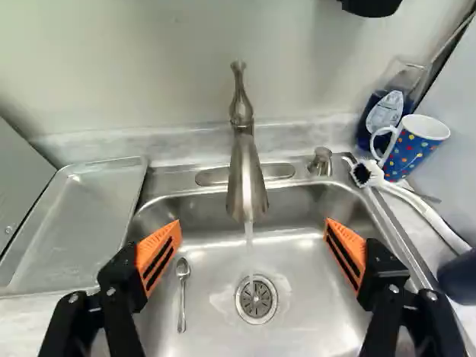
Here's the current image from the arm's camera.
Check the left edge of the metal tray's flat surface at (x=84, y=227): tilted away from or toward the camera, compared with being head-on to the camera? Away from the camera
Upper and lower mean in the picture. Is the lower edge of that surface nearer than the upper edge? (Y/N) Y
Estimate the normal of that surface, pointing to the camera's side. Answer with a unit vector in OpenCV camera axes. x=-0.08, y=-0.65, z=-0.75
